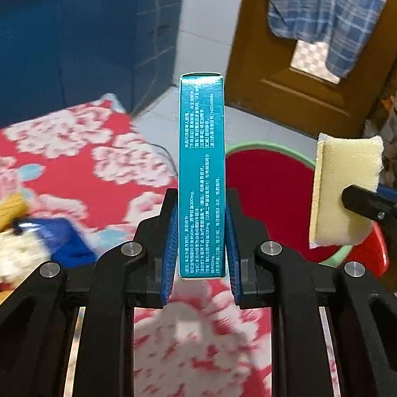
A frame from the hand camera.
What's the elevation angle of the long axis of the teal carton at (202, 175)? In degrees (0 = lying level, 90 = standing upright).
35°
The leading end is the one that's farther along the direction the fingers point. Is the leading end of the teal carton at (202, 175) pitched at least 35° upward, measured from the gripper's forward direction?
yes
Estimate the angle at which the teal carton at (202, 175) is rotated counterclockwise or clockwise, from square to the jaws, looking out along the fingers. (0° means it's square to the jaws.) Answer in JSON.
{"direction": "none", "degrees": 0}
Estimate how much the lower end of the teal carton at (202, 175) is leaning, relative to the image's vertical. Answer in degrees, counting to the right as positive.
0
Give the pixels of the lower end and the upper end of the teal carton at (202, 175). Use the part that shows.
(202, 278) and (202, 73)
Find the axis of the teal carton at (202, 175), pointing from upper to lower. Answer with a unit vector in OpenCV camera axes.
(0.00, 1.00, -0.02)
